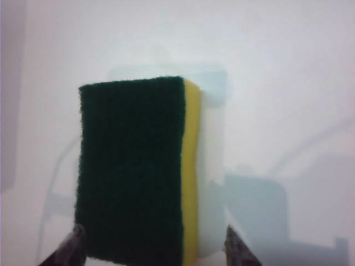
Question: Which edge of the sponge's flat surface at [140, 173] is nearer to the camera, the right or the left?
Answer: Right.

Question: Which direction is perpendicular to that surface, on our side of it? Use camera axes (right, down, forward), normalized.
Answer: (-0.40, -0.06, -0.92)

